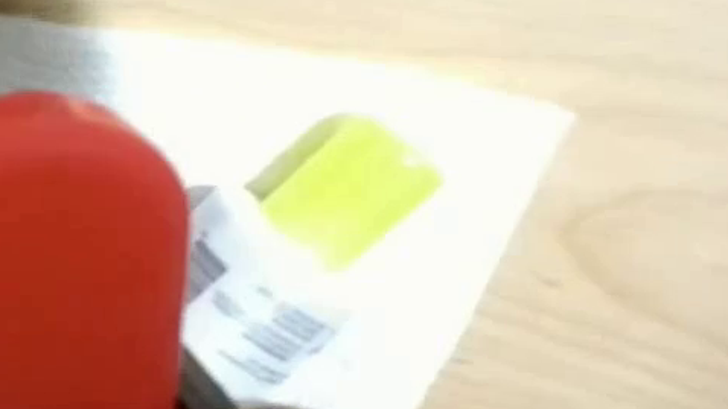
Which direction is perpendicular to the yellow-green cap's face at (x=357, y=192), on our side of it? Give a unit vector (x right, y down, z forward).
[0.19, -0.05, -0.98]
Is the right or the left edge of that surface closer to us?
The left edge.
